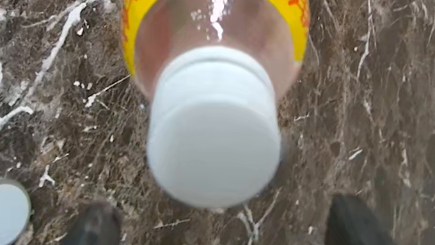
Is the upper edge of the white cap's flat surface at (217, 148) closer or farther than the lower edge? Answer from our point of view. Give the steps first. Normal (right, down, forward): [0.02, 0.55, -0.84]
Result: closer
